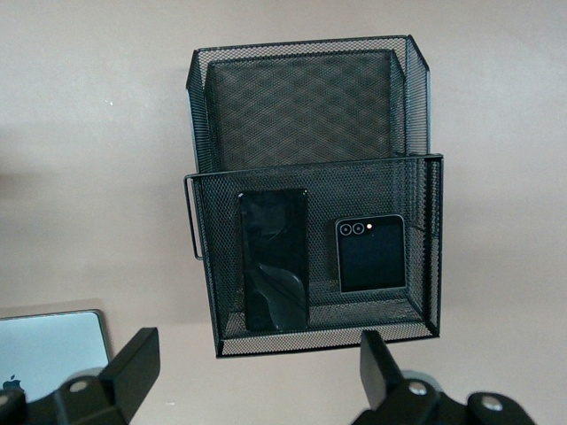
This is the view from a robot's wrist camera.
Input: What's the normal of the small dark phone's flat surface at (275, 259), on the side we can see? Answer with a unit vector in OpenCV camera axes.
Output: (0.02, 0.19, -0.98)
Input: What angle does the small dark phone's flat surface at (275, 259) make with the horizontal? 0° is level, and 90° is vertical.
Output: 1°
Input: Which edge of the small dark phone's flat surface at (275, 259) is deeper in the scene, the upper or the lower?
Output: lower
